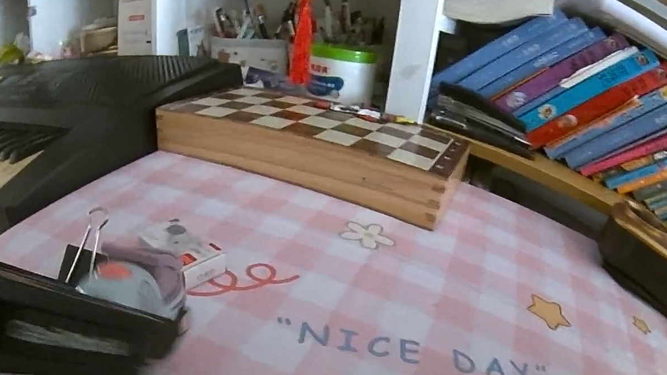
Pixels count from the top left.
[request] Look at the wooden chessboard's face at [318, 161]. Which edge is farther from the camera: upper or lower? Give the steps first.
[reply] Normal (right, down, forward): (-0.39, 0.23, -0.89)
Result: Lower
